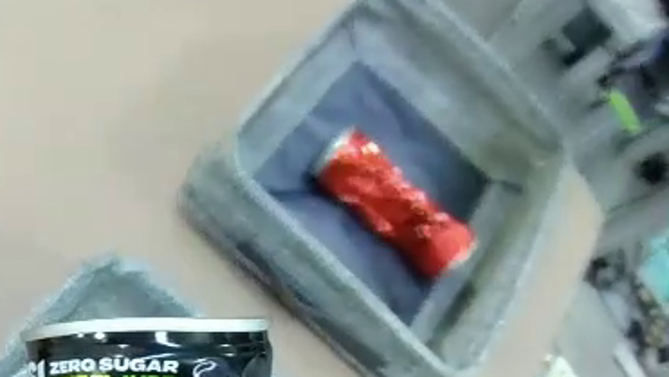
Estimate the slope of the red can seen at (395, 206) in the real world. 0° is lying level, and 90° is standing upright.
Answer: 3 degrees
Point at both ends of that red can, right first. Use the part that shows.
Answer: (459, 268) and (328, 147)
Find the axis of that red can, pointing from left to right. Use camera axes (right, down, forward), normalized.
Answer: [0.76, 0.65, 0.04]
